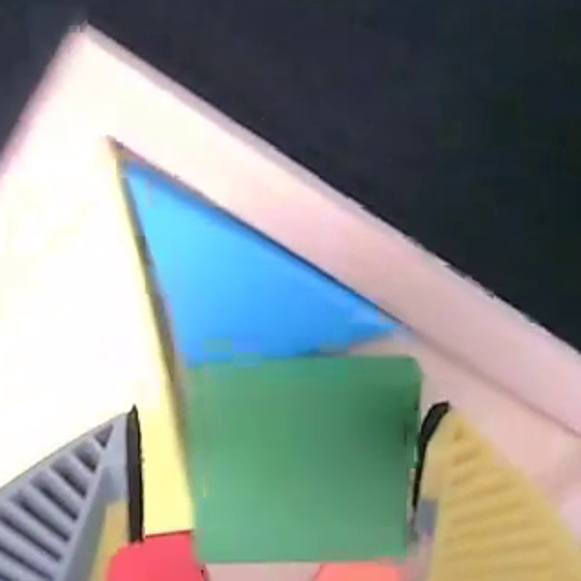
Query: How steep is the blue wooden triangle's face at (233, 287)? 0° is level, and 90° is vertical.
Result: 3 degrees
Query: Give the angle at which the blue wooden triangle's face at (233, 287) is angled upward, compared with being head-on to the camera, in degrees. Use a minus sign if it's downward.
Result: -25
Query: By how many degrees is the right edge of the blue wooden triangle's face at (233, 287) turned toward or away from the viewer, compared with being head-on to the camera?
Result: away by 2 degrees
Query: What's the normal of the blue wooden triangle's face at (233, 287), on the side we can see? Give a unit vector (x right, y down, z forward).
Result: x=0.09, y=0.43, z=-0.90
